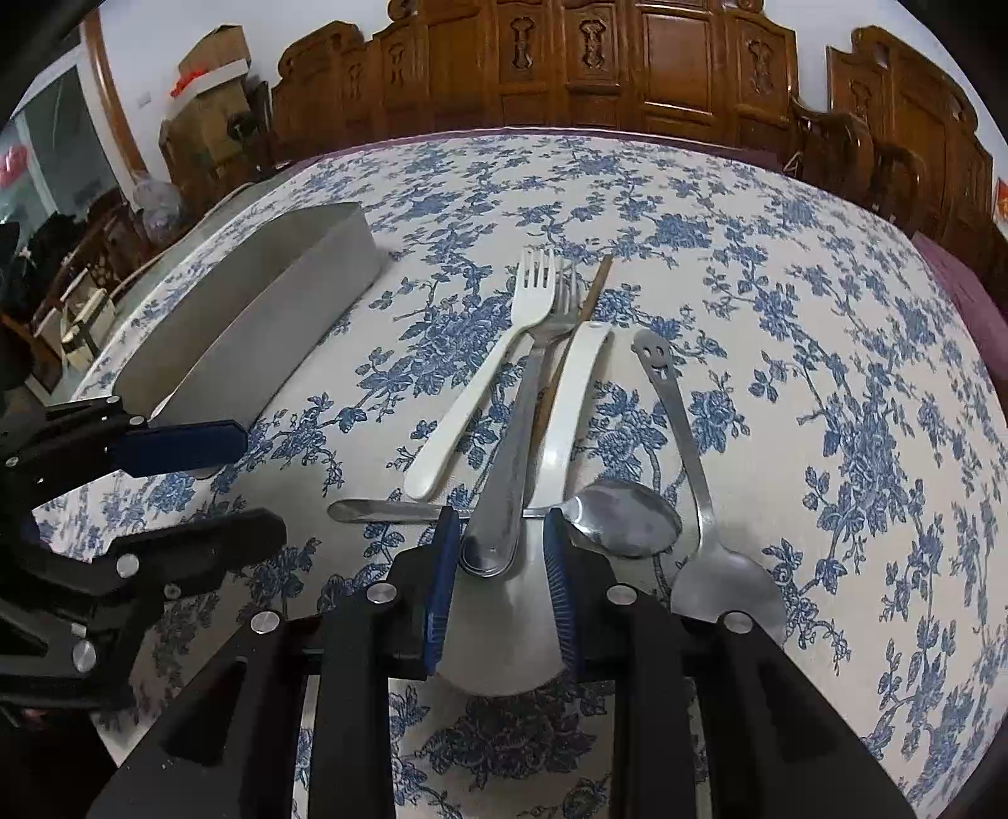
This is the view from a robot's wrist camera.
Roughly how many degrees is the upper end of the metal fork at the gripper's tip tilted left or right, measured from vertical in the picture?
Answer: 17° right
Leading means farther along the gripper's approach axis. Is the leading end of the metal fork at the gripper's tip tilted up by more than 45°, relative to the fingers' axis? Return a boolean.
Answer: false
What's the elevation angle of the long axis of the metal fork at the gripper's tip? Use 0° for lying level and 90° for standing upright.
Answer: 6°
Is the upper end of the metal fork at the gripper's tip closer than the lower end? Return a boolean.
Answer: false
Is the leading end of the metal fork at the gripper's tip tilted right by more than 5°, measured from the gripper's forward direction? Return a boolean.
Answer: true
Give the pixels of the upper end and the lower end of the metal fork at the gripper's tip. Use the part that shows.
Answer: [570, 267] and [475, 574]
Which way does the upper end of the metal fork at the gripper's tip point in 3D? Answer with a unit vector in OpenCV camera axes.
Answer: x=0.26, y=-0.73, z=0.63
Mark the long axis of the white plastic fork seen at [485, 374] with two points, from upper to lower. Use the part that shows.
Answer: [562, 255] and [410, 497]
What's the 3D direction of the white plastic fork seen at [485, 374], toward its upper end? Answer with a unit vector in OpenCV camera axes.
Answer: x=0.40, y=-0.74, z=0.54
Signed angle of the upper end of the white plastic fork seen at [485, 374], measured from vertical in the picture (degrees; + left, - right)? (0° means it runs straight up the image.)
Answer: -32
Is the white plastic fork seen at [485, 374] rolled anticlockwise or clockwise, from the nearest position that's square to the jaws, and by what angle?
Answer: 34° clockwise
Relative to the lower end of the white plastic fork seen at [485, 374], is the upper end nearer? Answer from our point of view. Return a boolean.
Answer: false
